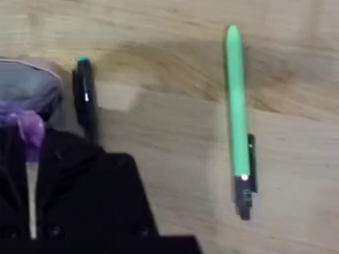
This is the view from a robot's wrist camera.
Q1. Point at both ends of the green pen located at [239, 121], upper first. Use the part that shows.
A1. [230, 26] and [248, 220]

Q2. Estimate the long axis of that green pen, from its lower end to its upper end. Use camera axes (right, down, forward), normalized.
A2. x=-0.07, y=-0.99, z=-0.09

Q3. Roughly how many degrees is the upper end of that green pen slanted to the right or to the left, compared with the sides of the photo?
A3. 5° to the left

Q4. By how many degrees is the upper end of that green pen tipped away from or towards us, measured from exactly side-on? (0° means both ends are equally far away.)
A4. 5° towards us

